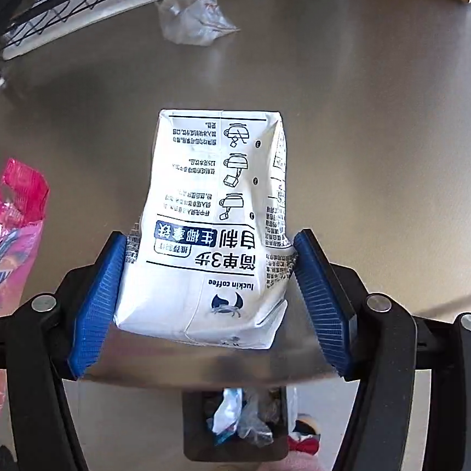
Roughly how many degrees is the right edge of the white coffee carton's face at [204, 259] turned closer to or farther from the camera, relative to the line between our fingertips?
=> closer to the camera by 6°
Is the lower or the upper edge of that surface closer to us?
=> the lower edge
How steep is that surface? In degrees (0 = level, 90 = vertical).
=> 12°
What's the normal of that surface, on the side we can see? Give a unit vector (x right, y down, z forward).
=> x=-0.02, y=-0.29, z=-0.96
